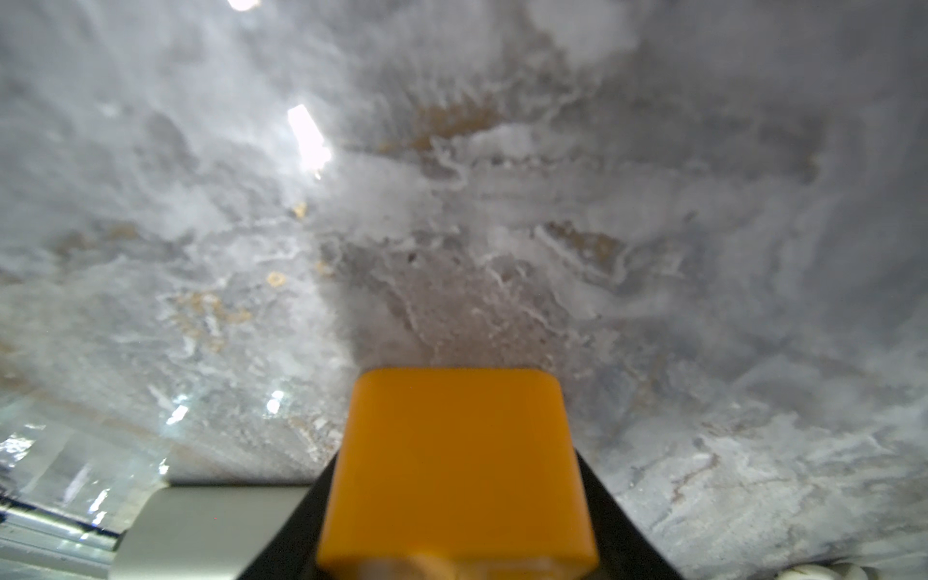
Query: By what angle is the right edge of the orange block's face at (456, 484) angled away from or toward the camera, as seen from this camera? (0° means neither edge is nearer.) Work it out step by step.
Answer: Normal (right, down, forward): x=0.05, y=-0.51, z=-0.86
Result: 2 deg away from the camera
